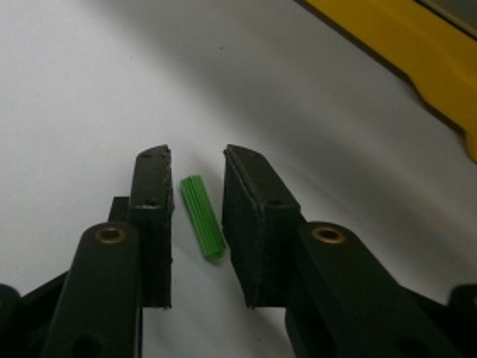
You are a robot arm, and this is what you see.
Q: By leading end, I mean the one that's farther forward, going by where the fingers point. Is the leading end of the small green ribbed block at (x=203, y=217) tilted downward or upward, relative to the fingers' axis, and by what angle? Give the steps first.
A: Ends: upper (x=188, y=176); lower (x=217, y=258)
Axis, lower to upper (right, down, forward): [-0.36, -0.91, 0.19]
Fingers: [-0.19, -0.37, 0.91]
Result: 53° up
